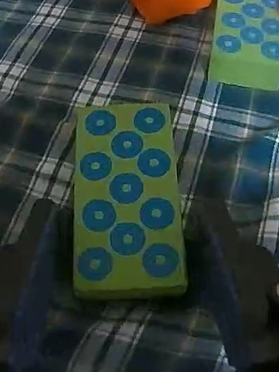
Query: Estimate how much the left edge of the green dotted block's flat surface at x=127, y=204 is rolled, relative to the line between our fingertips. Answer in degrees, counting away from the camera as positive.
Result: 2
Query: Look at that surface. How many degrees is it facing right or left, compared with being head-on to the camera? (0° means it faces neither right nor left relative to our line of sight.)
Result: 3 degrees left
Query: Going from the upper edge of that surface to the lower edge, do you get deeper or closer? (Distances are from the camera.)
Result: Closer
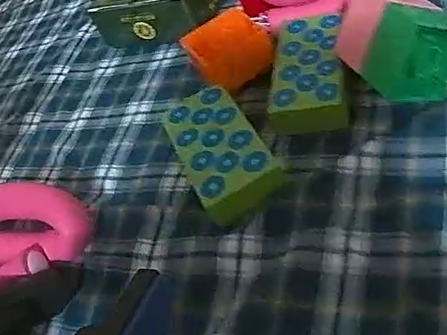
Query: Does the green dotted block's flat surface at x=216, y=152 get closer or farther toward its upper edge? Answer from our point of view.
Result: Farther
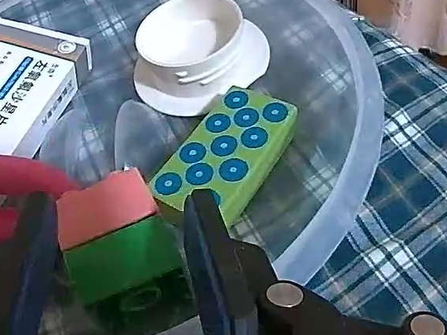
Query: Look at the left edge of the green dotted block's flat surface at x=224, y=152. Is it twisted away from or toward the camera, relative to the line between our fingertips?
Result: Away from the camera
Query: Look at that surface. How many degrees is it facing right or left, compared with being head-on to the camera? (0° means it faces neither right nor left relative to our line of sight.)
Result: 8 degrees left
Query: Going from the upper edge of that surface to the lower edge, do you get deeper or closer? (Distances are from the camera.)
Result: Closer
